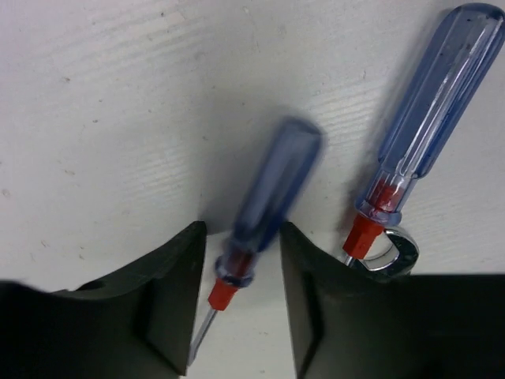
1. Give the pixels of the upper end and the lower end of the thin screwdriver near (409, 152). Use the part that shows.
(488, 4) and (348, 265)
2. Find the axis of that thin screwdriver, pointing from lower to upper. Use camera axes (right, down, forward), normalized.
[0.27, -0.86, -0.43]
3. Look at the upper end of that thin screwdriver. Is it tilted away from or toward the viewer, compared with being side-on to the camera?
Toward
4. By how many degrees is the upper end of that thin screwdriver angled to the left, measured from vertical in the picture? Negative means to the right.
-28
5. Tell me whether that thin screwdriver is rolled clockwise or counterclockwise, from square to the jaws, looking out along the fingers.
CW
